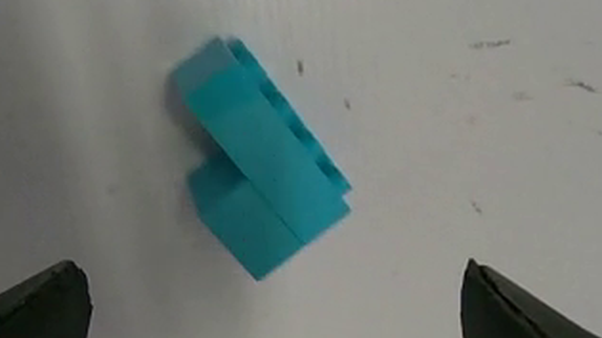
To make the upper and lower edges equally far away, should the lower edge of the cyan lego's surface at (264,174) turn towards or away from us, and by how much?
turn it towards us by 21 degrees
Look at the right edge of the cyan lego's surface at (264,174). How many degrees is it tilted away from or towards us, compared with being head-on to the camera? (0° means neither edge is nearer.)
away by 14 degrees
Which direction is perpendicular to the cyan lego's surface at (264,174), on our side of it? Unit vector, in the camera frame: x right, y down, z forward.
[0.27, 0.34, -0.90]
